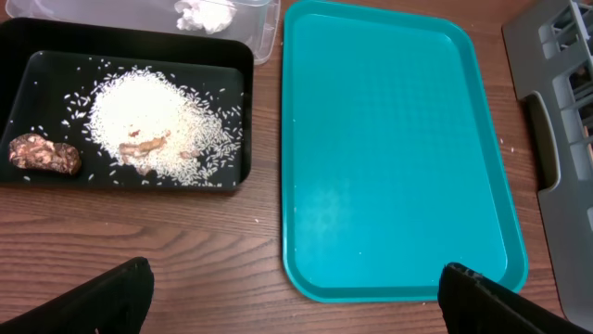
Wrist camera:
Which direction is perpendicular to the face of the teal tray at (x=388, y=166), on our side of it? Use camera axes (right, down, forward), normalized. (0.18, -0.33, -0.93)
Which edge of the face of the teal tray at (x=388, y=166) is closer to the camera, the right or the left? the left edge
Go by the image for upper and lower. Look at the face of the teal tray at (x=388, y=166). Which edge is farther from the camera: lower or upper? the upper edge
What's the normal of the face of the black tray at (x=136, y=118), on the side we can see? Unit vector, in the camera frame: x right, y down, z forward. (0.19, -0.33, -0.93)
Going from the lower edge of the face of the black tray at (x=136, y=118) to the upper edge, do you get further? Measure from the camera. yes
